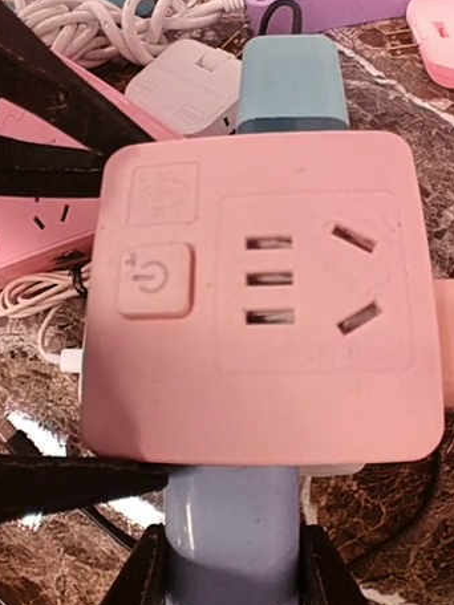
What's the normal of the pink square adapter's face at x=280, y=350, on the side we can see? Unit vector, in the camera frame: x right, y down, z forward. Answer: (-0.14, -0.27, -0.95)
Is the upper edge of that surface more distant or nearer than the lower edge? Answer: More distant.
